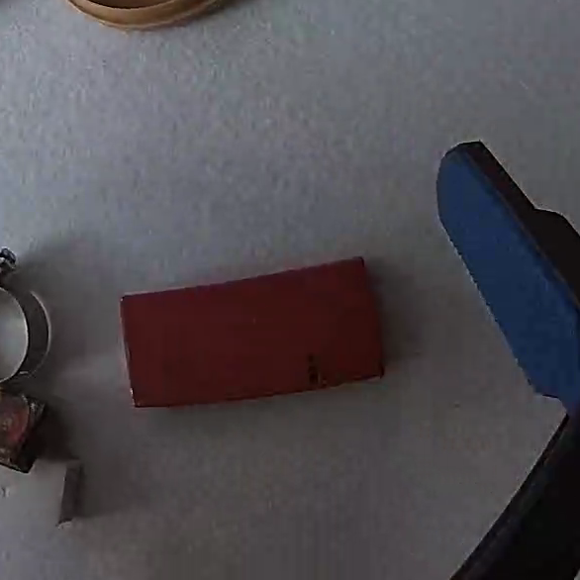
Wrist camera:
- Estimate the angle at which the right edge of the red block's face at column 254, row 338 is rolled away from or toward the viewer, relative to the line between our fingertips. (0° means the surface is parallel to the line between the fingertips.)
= 20 deg toward the viewer.
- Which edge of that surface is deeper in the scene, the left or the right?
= The left edge.
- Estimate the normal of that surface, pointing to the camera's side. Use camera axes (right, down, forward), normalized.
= [-0.17, 0.01, -0.98]
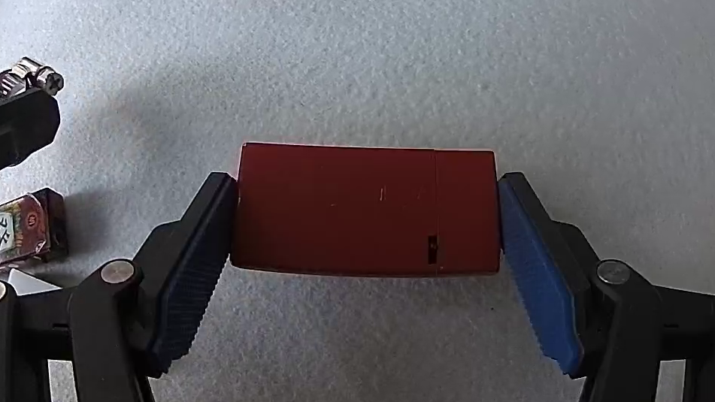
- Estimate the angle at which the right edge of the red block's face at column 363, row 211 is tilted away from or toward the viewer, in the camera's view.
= 1 deg toward the viewer.
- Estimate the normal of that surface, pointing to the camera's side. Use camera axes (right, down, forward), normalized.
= [-0.03, -0.20, -0.98]
